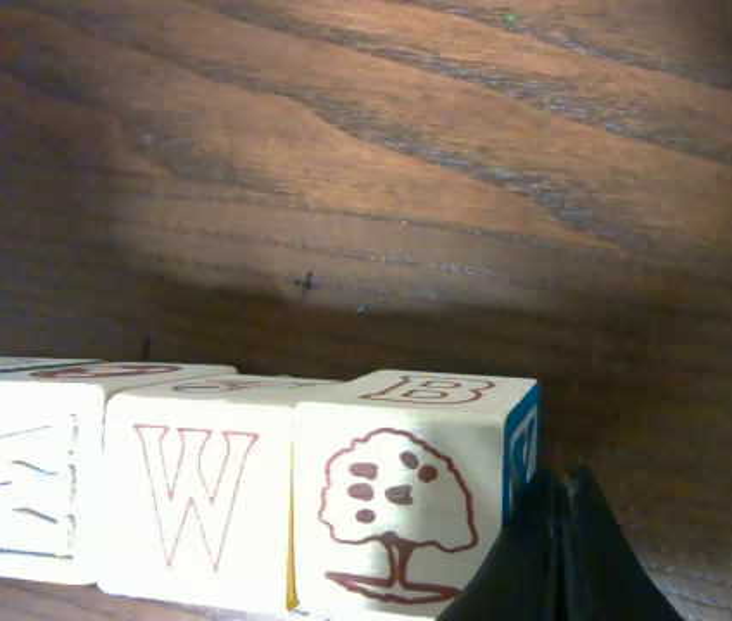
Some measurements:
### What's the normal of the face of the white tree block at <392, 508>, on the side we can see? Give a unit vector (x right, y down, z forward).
[-0.39, 0.04, -0.92]

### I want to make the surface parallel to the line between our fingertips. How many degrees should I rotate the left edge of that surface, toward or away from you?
turn it toward me by 5°

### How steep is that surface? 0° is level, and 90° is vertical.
4°

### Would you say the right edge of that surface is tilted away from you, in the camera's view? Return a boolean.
false

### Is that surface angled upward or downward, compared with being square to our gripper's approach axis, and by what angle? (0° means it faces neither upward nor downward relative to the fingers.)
up by 23°

